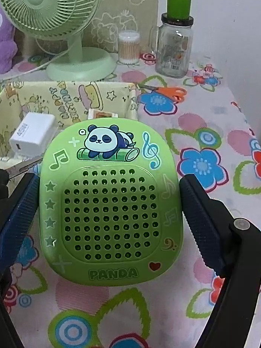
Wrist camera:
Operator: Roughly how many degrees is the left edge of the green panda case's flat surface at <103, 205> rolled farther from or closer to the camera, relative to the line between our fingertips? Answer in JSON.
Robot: {"direction": "closer", "degrees": 1}
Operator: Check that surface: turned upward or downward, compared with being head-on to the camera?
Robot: Up
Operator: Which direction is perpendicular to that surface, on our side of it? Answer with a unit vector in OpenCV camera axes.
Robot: (0.10, -0.28, -0.95)
